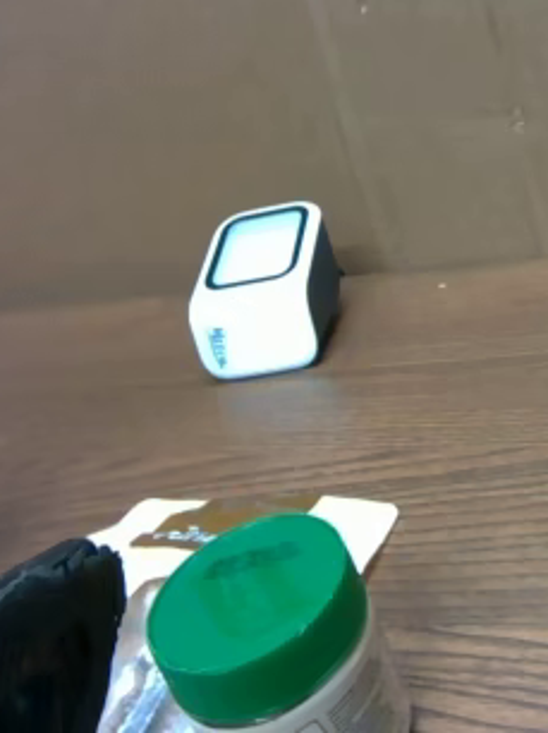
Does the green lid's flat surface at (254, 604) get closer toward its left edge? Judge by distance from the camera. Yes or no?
No
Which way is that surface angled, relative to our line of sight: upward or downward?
Upward
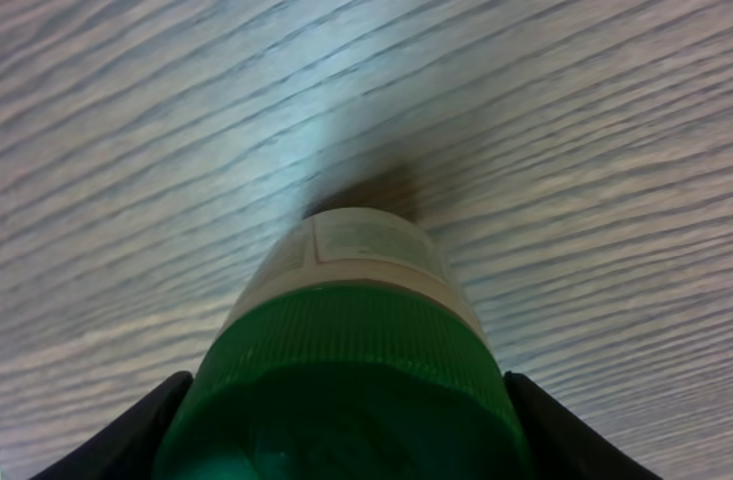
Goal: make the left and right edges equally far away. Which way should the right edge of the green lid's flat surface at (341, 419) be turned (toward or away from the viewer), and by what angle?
Turn it 1 degree toward the viewer
